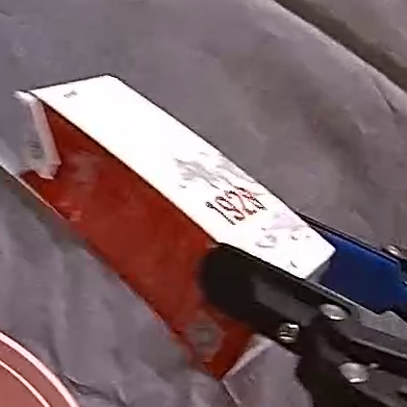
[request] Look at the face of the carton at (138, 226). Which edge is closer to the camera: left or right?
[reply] the right edge
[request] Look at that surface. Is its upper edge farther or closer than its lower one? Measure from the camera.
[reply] closer
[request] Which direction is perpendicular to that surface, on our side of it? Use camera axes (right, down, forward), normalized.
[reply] x=-0.52, y=0.20, z=-0.83
